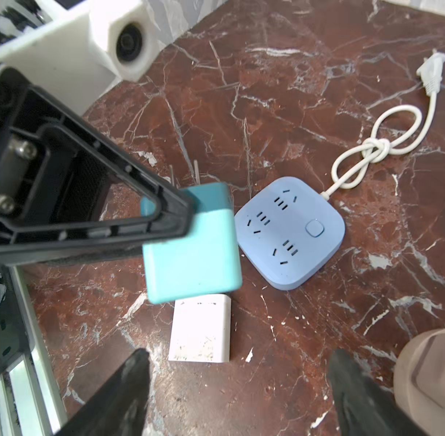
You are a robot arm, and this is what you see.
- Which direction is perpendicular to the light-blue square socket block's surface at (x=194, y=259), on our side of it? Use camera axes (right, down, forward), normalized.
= x=-0.09, y=-0.09, z=-0.99
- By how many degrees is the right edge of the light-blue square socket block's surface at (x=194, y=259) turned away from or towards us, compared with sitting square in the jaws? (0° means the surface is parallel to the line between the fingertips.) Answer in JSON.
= {"direction": "towards", "degrees": 2}
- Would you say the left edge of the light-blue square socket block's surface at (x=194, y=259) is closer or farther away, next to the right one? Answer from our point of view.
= Farther away
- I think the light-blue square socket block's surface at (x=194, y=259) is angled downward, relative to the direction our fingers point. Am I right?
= No
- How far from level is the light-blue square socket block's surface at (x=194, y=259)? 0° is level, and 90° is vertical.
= 24°
